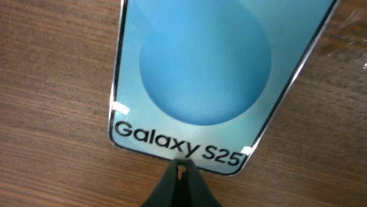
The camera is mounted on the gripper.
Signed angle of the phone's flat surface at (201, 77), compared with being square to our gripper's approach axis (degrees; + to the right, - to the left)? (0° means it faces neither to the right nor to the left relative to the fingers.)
-4

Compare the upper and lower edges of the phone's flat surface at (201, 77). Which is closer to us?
upper

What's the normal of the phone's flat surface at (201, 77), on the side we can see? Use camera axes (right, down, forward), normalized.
x=-0.07, y=0.41, z=-0.91

